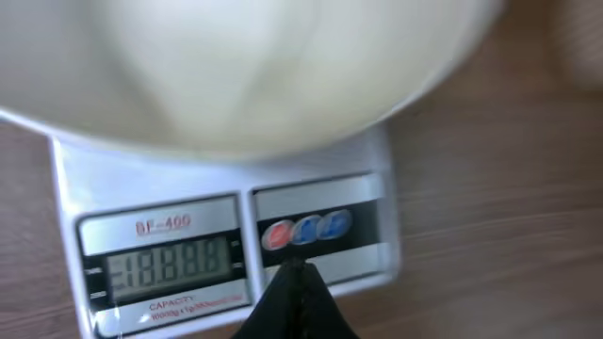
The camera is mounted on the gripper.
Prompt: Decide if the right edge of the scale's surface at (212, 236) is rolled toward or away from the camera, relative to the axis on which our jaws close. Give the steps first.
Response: Normal (right, down, forward): x=0.26, y=0.02, z=-0.97
Line between the fingertips: x=1.00, y=0.01, z=0.00
Result: away

